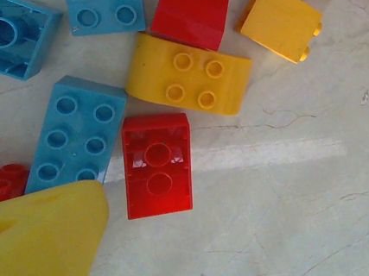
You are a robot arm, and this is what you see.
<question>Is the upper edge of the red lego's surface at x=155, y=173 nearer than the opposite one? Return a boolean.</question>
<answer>true</answer>
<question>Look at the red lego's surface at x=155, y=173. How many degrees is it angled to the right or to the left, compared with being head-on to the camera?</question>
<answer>2° right</answer>
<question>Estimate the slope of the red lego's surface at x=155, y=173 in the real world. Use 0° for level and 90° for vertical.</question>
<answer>3°</answer>
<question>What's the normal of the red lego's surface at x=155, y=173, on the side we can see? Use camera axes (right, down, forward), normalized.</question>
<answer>(0.10, 0.31, -0.95)</answer>
